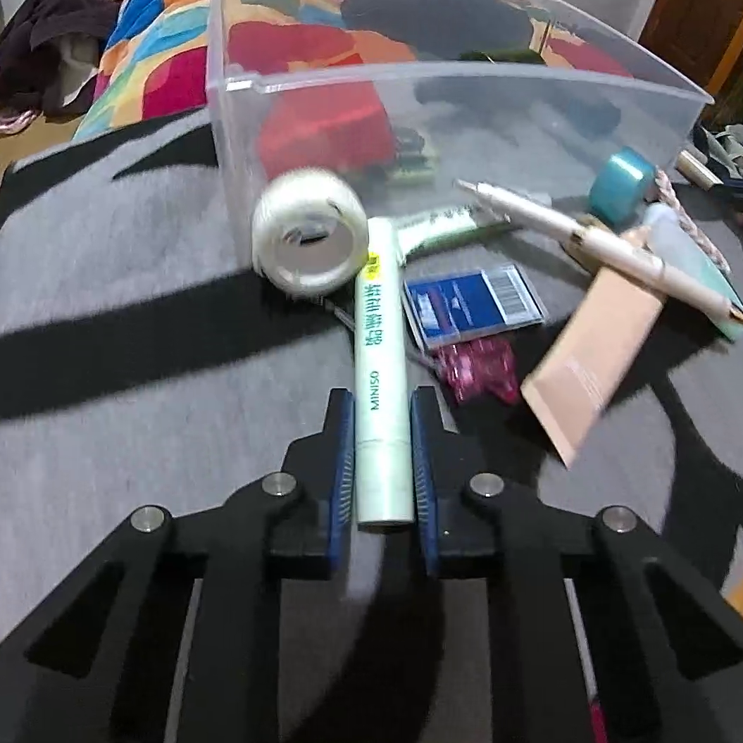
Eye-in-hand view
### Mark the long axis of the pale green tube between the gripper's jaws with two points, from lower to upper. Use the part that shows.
[387, 524] and [376, 217]

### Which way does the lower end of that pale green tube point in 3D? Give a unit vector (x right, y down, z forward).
(0.01, 0.86, -0.51)

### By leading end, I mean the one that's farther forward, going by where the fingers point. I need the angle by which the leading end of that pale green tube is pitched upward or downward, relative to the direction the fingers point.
upward by 34 deg

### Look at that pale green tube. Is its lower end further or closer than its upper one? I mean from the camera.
closer

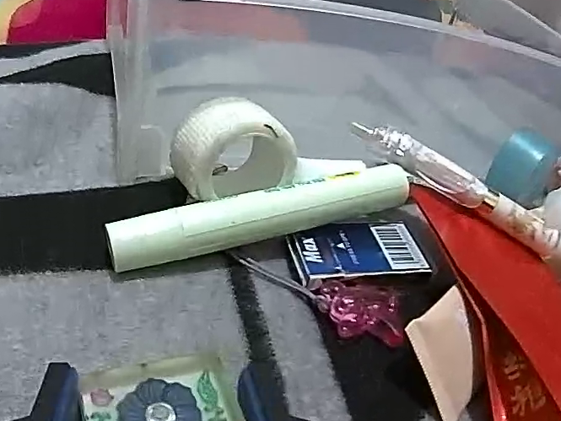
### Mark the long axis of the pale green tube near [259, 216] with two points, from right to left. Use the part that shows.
[408, 182] and [110, 251]

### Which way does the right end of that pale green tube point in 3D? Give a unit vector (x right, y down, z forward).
(0.89, -0.21, 0.41)

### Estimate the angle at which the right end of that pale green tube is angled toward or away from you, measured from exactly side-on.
away from me by 24 deg

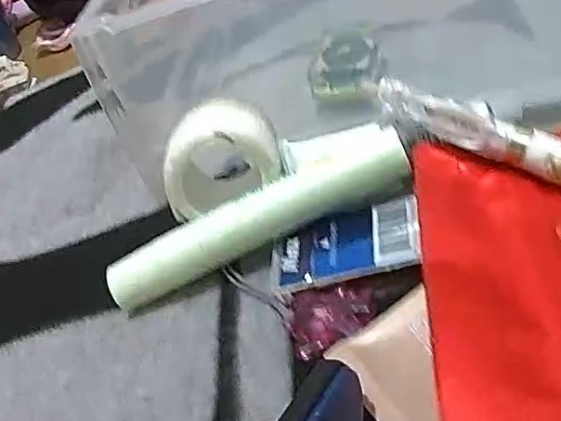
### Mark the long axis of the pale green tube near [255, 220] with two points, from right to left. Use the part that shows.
[405, 151] and [111, 294]

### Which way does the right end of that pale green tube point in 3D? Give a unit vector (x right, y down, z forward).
(0.90, -0.40, -0.18)

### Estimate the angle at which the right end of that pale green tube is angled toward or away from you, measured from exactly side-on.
toward me by 14 deg

